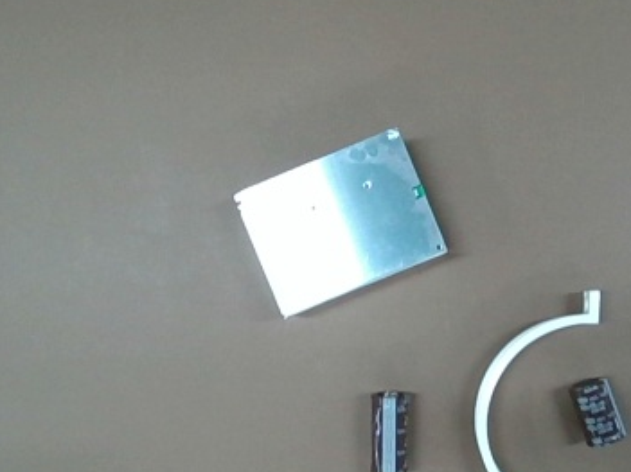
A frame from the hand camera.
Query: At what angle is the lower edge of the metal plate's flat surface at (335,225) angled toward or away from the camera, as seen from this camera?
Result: Toward by 4 degrees.
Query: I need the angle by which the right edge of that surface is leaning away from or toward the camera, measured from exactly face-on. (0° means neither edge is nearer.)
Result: Toward by 6 degrees.
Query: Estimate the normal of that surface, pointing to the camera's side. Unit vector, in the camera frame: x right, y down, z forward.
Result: [-0.13, -0.05, -0.99]
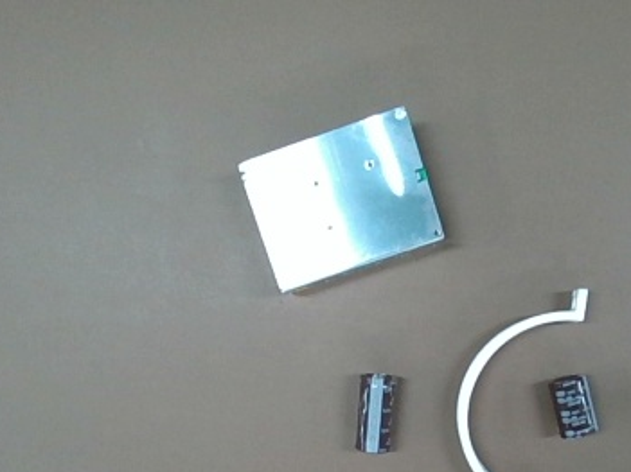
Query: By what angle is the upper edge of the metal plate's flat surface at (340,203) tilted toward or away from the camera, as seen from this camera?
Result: Away by 8 degrees.
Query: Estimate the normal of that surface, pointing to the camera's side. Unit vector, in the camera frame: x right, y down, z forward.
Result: [-0.13, -0.09, -0.99]
